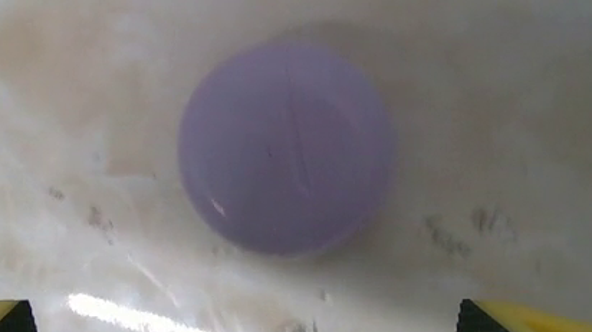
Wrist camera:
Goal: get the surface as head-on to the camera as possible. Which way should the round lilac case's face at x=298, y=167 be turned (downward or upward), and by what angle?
Turn it 8° downward.
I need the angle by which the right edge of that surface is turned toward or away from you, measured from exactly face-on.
6° toward me.
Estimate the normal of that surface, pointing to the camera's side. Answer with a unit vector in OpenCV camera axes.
(-0.10, -0.13, -0.99)
